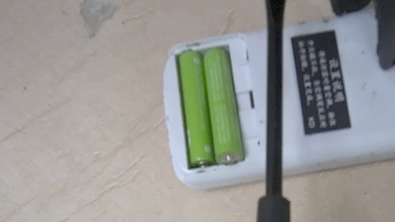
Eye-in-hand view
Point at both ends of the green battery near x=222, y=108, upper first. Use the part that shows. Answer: x=214, y=47 and x=230, y=163
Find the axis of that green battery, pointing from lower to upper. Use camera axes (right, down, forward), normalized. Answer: x=-0.10, y=-0.87, z=0.48
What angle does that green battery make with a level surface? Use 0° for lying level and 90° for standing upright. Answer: 0 degrees
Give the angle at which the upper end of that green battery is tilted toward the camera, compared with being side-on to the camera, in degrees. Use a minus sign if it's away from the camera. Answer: -29
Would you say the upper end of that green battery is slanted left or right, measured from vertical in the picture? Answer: Left
